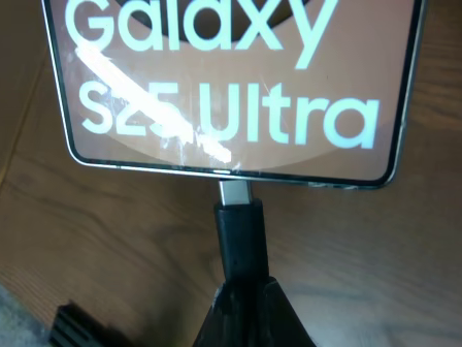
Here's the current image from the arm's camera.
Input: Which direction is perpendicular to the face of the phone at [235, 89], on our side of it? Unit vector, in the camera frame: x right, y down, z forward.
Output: x=-0.20, y=0.27, z=-0.94
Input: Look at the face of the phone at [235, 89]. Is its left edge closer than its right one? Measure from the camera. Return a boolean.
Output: false
